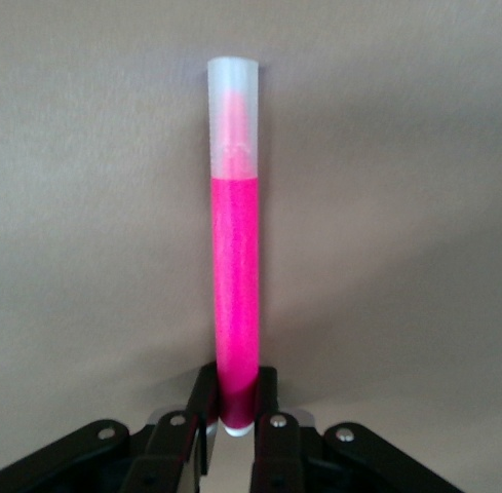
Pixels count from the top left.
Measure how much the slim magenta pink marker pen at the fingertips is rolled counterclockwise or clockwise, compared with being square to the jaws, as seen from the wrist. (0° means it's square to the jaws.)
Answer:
0°
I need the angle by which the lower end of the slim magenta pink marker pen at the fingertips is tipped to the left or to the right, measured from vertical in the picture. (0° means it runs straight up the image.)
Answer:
2° to the right
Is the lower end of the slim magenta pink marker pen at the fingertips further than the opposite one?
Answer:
yes
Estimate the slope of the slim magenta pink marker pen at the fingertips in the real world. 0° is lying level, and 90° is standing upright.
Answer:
2°
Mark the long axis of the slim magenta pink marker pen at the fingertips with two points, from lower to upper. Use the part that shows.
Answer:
(242, 435) and (229, 57)
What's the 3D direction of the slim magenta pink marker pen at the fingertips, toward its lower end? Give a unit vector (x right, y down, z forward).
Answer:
x=0.02, y=0.97, z=0.25
